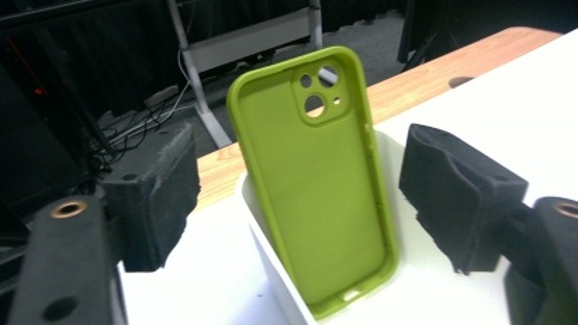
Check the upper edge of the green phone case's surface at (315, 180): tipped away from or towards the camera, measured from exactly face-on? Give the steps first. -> Normal (right, down, forward): [0.37, 0.19, -0.91]
Result: towards the camera
